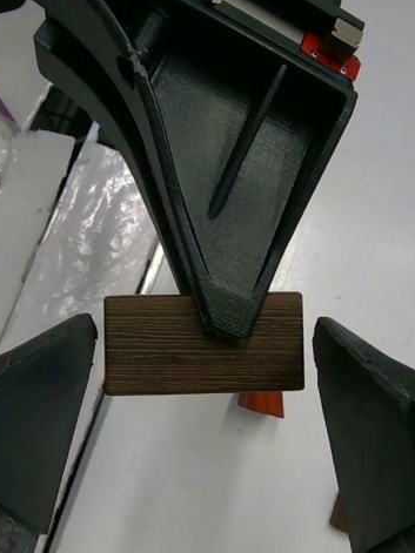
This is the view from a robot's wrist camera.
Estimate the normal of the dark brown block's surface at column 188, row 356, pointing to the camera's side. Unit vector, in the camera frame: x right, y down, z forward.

x=0.05, y=-0.06, z=-1.00

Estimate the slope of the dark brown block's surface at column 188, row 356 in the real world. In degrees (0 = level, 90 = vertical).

10 degrees.

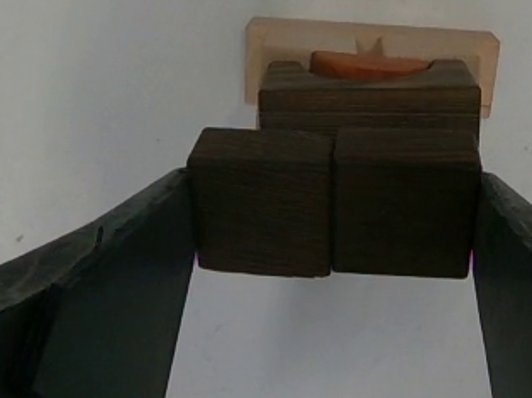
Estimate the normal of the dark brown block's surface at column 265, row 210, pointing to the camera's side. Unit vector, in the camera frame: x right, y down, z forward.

x=-0.16, y=0.47, z=-0.87

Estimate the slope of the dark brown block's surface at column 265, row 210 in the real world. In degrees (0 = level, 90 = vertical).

3 degrees.

